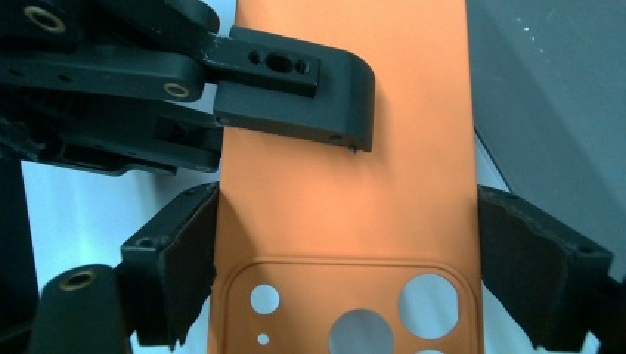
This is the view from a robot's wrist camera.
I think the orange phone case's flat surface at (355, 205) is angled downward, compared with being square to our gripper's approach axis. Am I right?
no

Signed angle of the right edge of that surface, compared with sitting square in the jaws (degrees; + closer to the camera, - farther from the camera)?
1

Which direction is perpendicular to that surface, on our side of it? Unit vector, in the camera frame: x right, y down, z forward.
[0.00, -0.19, -0.98]

